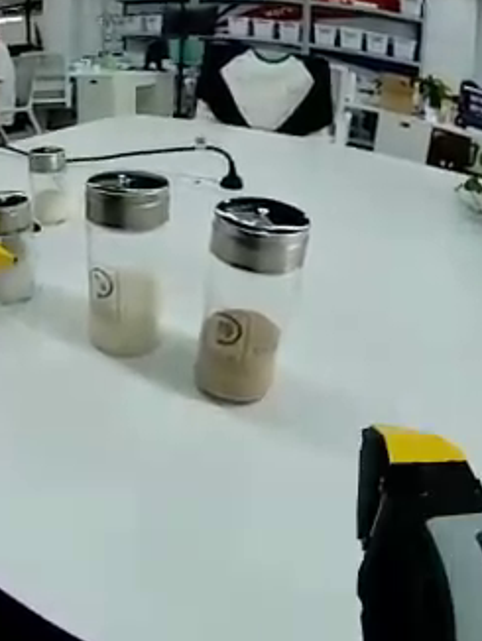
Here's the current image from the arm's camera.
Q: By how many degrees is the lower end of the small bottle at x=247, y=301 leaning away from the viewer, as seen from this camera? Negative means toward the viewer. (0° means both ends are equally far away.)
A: 34
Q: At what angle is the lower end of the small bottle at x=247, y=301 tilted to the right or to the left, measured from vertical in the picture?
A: 12° left.
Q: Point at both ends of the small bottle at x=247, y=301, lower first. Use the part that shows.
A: x=224, y=401 and x=265, y=199
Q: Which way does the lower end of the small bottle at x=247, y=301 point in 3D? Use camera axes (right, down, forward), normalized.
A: x=-0.16, y=0.81, z=0.56
